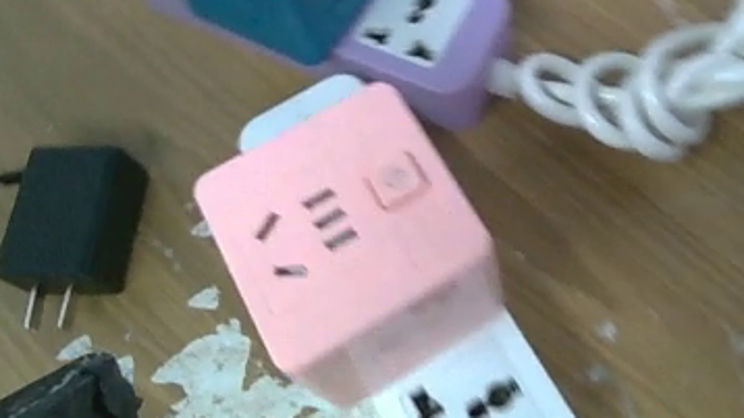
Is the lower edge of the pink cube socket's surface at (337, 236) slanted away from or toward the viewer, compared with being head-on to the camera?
Toward
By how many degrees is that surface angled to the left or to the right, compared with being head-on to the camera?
15° left
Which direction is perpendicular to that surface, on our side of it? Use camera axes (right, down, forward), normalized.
(-0.20, -0.35, -0.91)
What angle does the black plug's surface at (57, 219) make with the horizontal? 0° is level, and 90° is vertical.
0°
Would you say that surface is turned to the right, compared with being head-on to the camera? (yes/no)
No
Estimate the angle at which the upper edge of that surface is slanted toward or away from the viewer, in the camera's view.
24° away
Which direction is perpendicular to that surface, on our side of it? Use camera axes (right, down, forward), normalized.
(-0.21, -0.35, -0.91)
